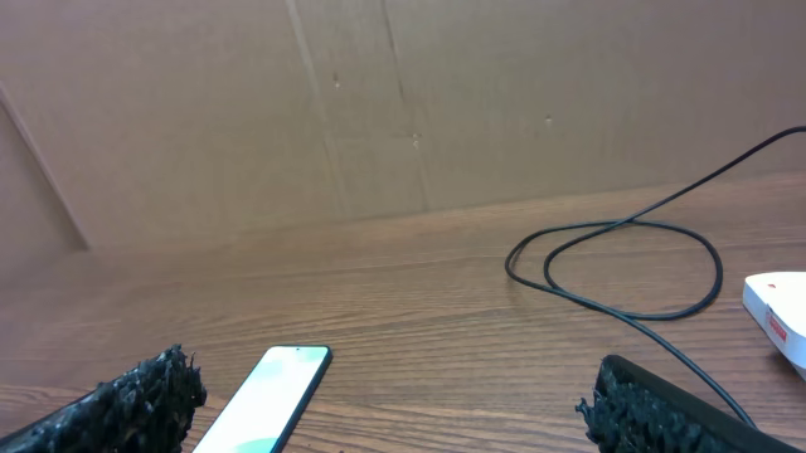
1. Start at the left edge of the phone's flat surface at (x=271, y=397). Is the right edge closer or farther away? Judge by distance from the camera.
Closer
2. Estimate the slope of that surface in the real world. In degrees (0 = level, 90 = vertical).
1°
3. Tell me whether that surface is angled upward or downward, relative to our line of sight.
Up
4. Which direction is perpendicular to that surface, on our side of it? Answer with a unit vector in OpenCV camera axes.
(-0.25, -0.87, -0.42)
